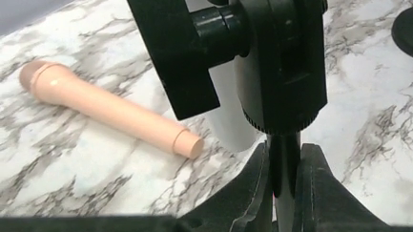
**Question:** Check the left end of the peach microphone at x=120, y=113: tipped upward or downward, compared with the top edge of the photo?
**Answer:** Up.

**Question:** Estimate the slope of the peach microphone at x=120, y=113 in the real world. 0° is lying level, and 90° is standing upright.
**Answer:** 4 degrees.

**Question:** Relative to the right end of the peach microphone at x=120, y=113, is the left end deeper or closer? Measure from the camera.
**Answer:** Deeper.

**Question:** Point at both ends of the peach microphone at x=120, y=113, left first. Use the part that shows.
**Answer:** x=22, y=68 and x=201, y=150

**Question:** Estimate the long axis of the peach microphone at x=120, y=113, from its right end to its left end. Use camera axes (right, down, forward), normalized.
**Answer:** (-0.83, -0.37, 0.41)

